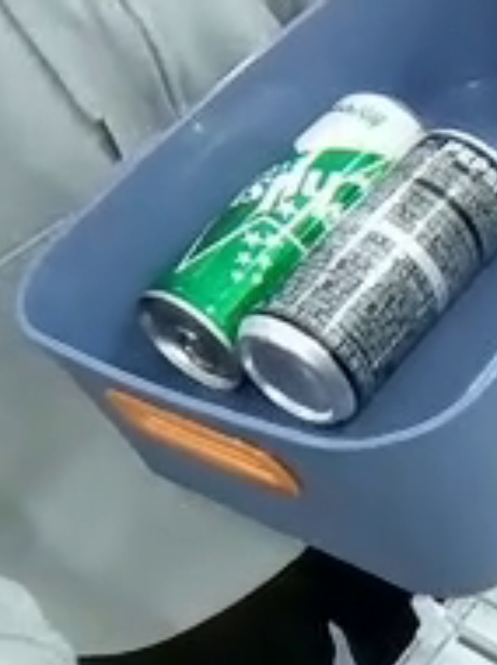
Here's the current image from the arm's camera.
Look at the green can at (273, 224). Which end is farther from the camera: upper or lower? upper
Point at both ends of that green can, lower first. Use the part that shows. (157, 353) and (396, 100)
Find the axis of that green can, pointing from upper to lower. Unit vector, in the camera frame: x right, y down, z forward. x=-0.61, y=0.72, z=-0.33
